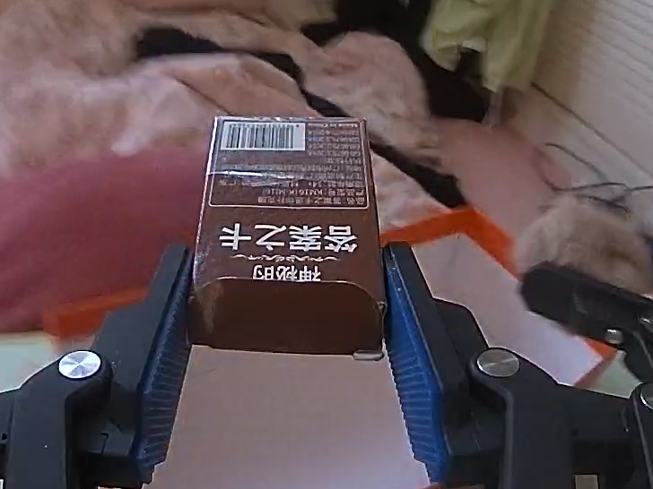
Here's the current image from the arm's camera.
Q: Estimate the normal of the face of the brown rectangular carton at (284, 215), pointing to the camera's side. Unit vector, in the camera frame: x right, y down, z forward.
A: x=0.06, y=-0.57, z=-0.82
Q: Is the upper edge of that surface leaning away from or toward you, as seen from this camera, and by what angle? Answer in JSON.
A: {"direction": "away", "degrees": 38}
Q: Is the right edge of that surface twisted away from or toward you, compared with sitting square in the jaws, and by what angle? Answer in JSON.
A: {"direction": "none", "degrees": 0}
